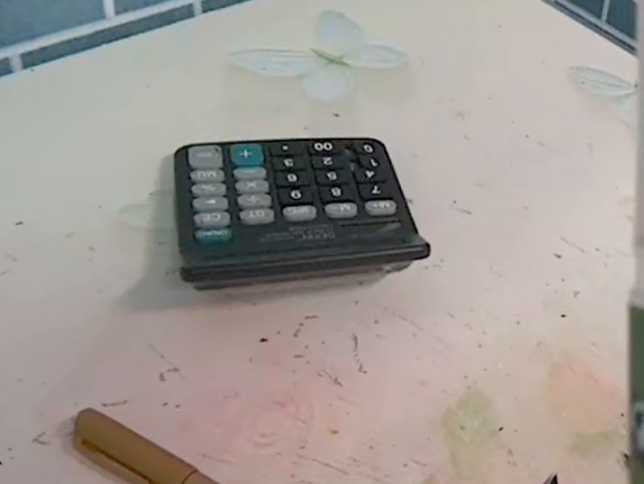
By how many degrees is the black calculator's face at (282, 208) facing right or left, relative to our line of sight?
3° left
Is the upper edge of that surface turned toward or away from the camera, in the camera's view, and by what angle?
55° away from the camera
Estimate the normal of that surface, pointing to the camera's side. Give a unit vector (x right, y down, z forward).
(-0.01, -0.80, -0.60)
